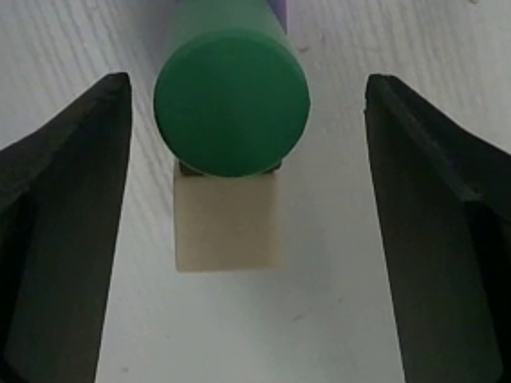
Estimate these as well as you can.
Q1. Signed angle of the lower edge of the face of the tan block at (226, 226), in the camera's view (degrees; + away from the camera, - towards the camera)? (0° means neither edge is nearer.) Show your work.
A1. Normal (right, down, forward): (0.07, 0.42, -0.90)
Result: 28

